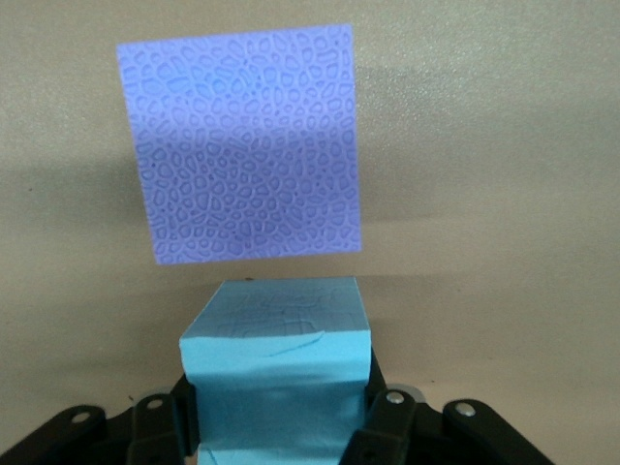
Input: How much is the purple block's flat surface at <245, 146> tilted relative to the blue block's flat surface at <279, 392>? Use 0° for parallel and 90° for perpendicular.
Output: 6°
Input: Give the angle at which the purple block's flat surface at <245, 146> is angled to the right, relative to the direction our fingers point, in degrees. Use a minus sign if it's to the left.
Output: -1
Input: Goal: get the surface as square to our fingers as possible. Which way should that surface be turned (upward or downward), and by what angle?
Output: Turn it upward by 12°
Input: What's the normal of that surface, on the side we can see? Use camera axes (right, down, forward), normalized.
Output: x=-0.01, y=0.31, z=-0.95
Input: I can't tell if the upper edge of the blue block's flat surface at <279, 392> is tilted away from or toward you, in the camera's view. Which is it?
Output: Toward me
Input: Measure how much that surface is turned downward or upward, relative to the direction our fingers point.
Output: Downward by 6°
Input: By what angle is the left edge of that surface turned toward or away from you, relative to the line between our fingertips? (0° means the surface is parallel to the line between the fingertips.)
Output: 0°
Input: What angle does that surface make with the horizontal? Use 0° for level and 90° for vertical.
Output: 3°
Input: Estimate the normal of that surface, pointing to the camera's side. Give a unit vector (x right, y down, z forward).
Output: x=0.00, y=0.21, z=-0.98
